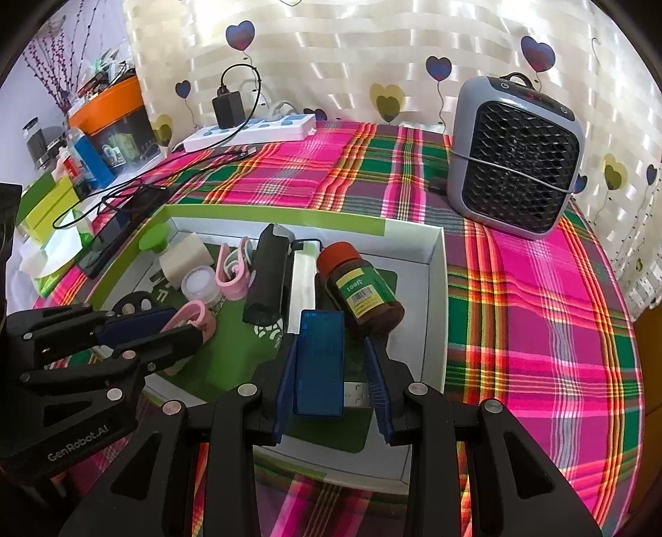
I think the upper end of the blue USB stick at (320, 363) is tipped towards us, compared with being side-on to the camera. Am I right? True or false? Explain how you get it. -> Ends: upper (319, 310); lower (321, 416)
Axis, lower to upper (right, down, forward): (-0.03, -0.86, 0.51)
Result: false
